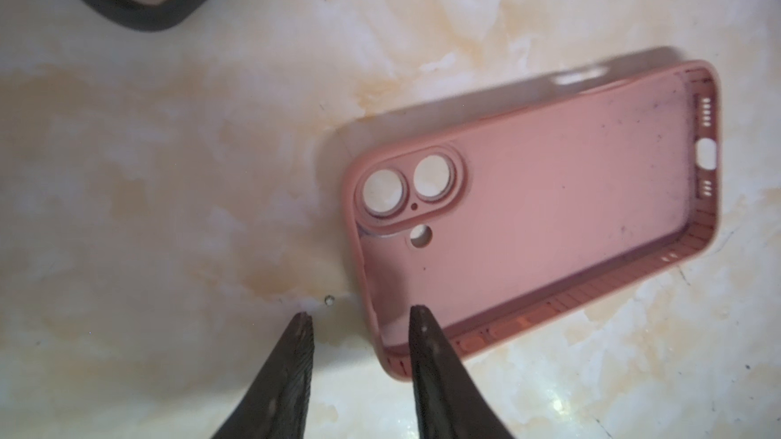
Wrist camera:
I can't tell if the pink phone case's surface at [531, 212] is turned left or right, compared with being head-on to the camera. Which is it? Right.
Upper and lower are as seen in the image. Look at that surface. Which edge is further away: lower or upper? Lower.
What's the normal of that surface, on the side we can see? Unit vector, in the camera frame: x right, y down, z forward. (0.32, 0.30, -0.90)
